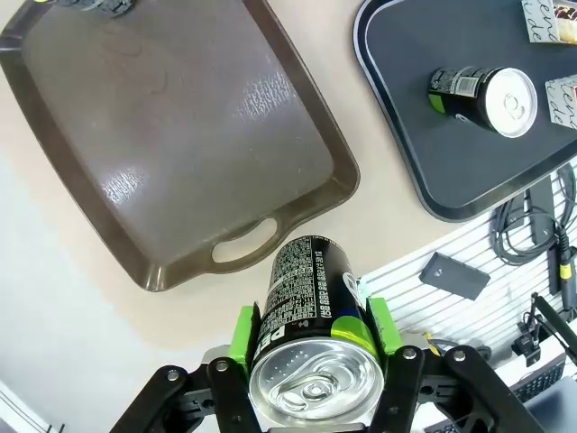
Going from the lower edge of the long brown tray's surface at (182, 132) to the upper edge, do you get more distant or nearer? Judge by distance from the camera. Nearer
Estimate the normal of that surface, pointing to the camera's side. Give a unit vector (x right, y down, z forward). (0.00, 0.41, -0.91)
